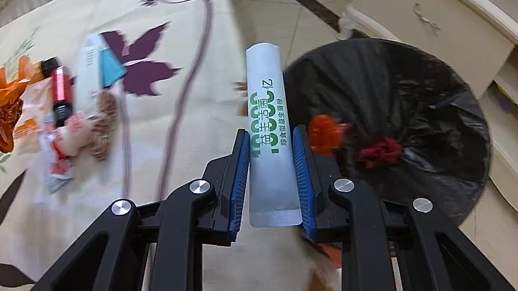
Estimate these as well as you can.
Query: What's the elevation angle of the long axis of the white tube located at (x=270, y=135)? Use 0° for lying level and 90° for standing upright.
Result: 6°
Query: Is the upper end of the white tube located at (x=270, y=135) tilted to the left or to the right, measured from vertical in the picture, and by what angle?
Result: 4° to the left
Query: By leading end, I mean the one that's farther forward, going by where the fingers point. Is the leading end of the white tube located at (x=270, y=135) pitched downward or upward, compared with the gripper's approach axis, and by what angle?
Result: 39° upward
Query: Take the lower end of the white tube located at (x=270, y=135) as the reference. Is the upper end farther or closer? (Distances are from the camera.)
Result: Farther
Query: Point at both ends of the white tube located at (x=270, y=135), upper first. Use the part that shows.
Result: (x=263, y=43) and (x=276, y=226)
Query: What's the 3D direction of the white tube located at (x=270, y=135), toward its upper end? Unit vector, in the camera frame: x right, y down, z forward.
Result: [-0.04, -0.94, 0.34]
